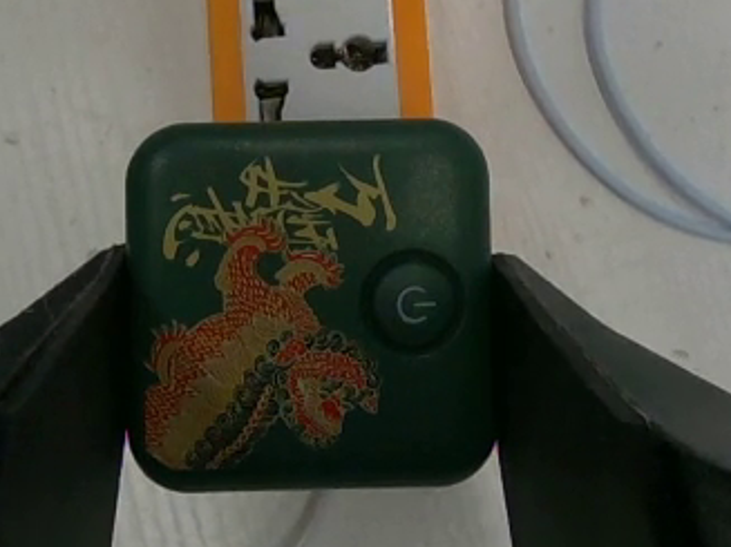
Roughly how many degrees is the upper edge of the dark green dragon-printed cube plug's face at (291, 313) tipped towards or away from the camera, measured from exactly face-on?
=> 3° towards.
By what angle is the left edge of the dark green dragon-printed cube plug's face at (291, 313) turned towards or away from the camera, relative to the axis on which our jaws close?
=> 0°.
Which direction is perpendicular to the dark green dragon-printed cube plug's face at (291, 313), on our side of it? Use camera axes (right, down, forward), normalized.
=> x=0.05, y=0.01, z=-1.00
